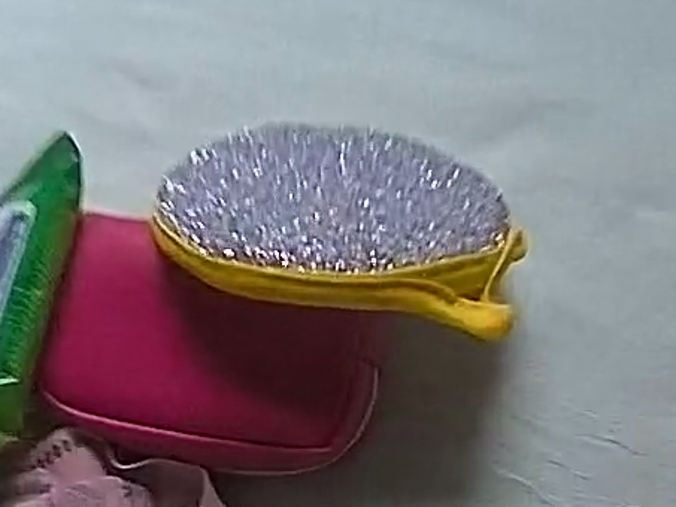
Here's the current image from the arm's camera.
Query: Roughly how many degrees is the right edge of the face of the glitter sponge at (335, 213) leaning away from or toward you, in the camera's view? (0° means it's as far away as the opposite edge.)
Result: away by 3°
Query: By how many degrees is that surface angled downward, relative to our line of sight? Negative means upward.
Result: -59
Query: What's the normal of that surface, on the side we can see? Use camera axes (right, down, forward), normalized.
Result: (0.03, -0.84, -0.55)
